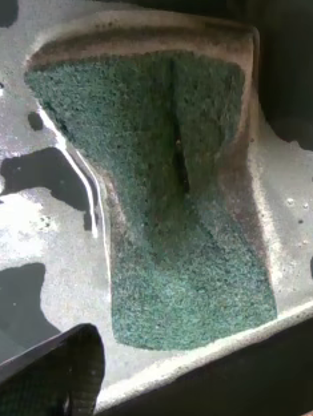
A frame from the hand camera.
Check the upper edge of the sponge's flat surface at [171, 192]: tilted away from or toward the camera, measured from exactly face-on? toward
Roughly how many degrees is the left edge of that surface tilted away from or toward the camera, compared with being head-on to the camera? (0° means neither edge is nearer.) toward by 5 deg
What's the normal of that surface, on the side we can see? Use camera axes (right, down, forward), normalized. x=0.05, y=0.50, z=-0.87
